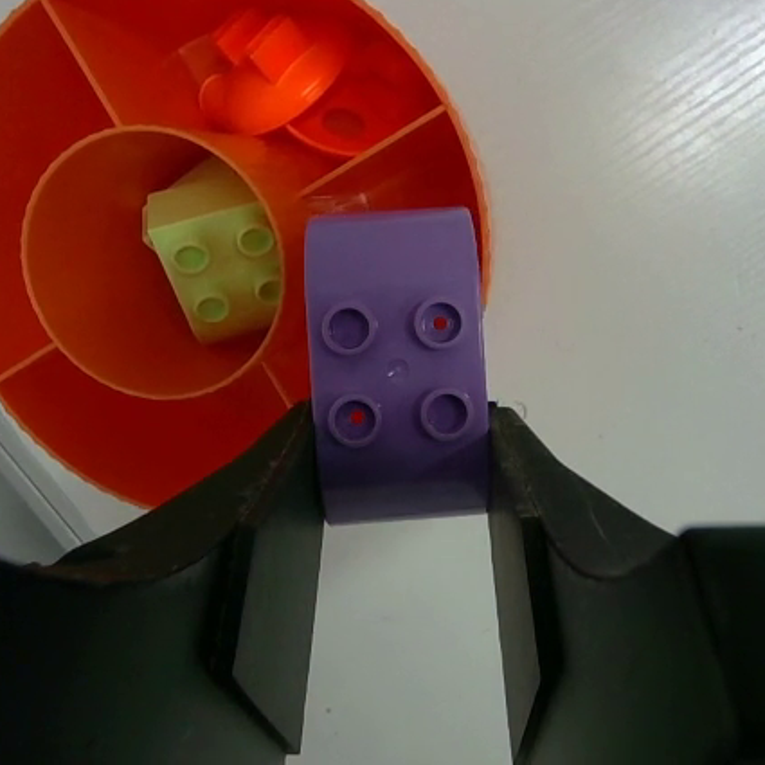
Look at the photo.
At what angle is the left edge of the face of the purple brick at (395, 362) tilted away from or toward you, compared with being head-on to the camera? 4° away from me
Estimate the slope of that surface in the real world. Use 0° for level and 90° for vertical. 14°
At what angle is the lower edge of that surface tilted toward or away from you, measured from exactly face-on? 1° away from me
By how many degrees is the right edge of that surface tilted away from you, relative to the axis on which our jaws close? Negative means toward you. -1
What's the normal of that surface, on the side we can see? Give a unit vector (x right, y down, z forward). x=-0.09, y=0.05, z=-0.99
